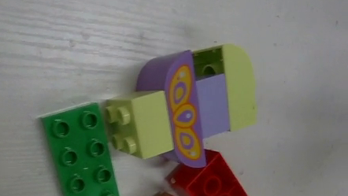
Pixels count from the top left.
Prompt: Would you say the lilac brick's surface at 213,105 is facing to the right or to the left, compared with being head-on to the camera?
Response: Right.

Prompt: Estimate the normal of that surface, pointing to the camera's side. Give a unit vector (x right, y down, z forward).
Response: (0.56, 0.02, -0.83)

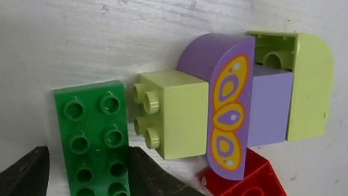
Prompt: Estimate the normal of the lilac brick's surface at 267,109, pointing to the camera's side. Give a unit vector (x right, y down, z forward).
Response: (0.40, 0.24, -0.88)

